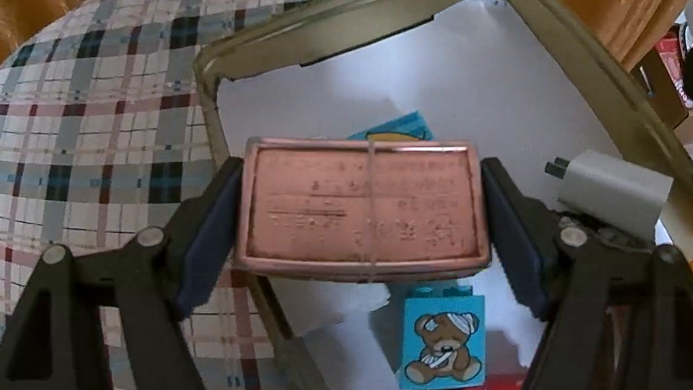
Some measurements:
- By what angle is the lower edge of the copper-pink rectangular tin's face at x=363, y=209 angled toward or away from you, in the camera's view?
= toward me by 13°
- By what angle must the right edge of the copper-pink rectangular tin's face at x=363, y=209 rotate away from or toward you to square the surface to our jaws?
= turn it toward me by 2°
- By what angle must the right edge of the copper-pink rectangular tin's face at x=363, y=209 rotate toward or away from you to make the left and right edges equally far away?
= turn it toward me by 3°
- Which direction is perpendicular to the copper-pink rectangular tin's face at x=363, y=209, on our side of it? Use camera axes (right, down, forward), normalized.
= [0.00, -0.27, -0.96]
